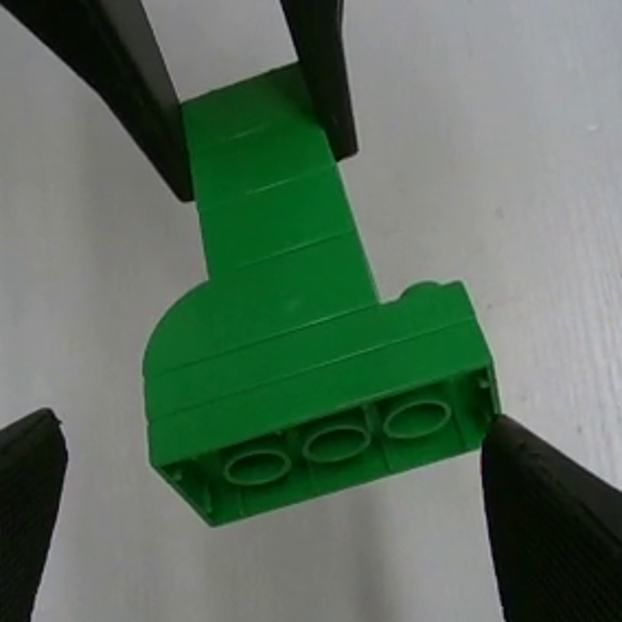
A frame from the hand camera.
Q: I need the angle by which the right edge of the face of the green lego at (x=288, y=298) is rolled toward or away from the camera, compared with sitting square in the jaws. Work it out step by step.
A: Normal (right, down, forward): x=-0.26, y=-0.57, z=-0.78
Line between the fingertips: x=1.00, y=0.01, z=0.01
Result: 16° toward.
